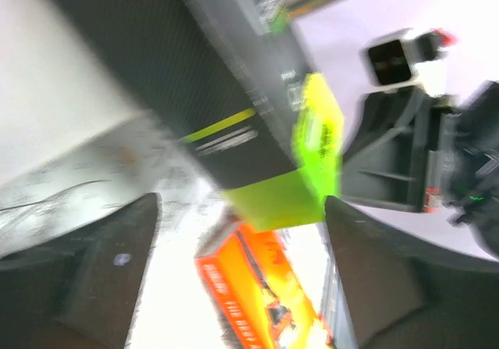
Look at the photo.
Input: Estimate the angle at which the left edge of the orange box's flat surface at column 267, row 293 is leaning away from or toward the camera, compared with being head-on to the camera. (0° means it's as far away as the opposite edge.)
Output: Toward the camera by 55 degrees.
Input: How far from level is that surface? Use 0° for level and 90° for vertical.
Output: 10 degrees.
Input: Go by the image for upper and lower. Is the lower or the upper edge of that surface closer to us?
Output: The lower edge.
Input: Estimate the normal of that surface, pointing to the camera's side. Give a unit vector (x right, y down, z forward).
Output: (0.79, -0.32, -0.53)
